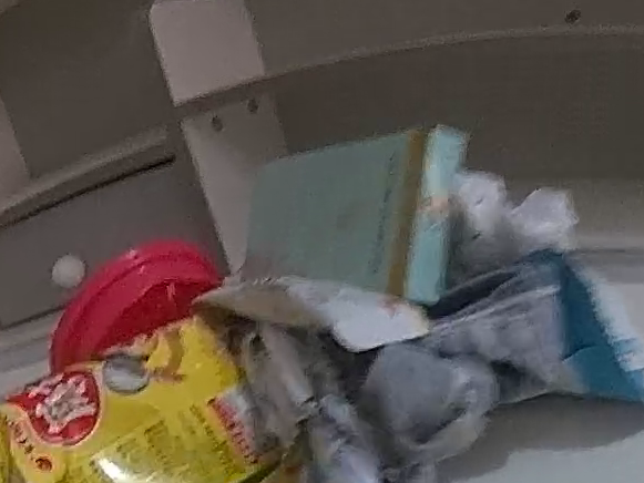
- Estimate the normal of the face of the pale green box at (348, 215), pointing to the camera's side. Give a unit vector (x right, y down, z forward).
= (-0.82, -0.19, -0.54)
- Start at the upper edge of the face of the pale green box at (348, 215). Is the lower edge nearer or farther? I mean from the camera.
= nearer
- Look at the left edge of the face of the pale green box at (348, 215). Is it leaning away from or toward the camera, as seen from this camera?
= away
